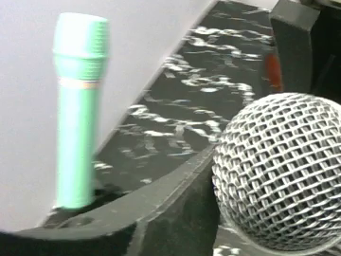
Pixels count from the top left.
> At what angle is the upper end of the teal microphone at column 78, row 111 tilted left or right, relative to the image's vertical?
4 degrees right
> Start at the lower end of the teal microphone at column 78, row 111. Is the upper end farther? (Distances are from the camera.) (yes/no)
no
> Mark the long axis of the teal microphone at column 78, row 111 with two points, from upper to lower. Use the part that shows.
column 85, row 14 and column 72, row 209
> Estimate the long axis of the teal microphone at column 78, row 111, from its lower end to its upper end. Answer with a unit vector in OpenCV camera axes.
x=0.11, y=-0.94, z=-0.33
